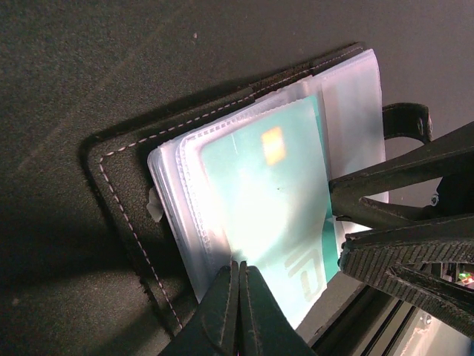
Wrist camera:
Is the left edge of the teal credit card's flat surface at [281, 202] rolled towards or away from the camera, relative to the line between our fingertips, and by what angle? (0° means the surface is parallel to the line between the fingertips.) 42° towards the camera
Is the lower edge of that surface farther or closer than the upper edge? farther
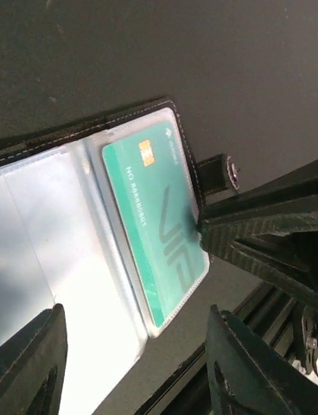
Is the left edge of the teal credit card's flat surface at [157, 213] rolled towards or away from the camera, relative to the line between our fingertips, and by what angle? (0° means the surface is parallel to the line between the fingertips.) 49° towards the camera
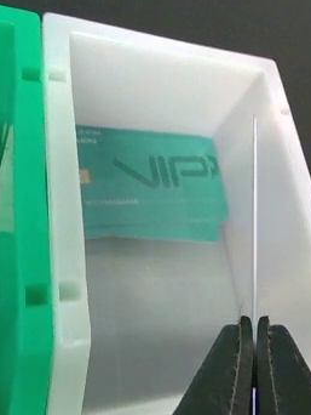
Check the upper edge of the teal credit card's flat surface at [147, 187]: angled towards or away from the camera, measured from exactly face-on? away from the camera
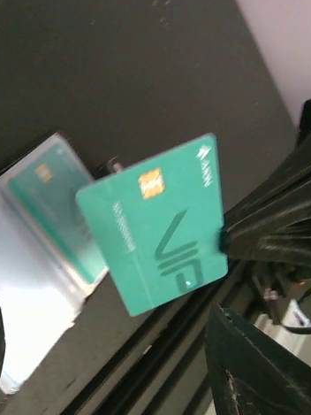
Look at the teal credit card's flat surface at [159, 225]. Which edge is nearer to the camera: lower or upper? the upper edge
